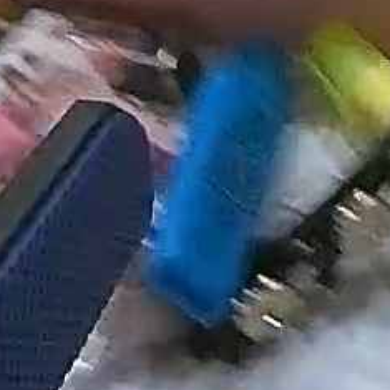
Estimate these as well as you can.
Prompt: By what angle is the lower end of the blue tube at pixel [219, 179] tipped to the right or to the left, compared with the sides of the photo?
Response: 16 deg left

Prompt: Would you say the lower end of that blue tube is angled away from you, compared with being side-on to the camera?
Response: No

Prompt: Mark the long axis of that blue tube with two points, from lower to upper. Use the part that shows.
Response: [180, 319] and [262, 40]

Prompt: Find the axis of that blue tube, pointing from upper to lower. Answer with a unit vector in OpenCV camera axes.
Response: [-0.22, 0.65, -0.73]

